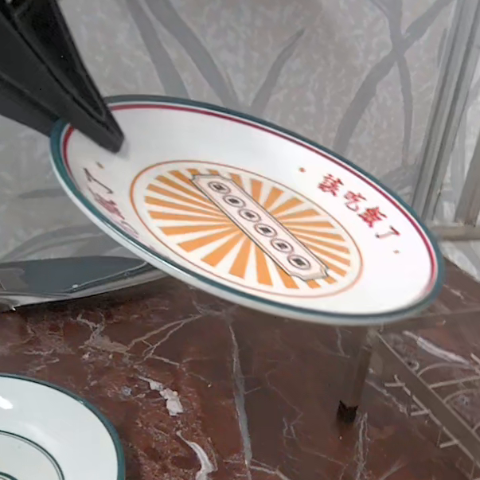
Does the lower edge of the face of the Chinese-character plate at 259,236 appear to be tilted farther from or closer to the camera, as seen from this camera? closer to the camera
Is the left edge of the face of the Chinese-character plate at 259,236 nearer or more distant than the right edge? nearer
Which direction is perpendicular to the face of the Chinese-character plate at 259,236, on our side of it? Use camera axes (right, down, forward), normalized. x=0.25, y=-0.85, z=-0.47
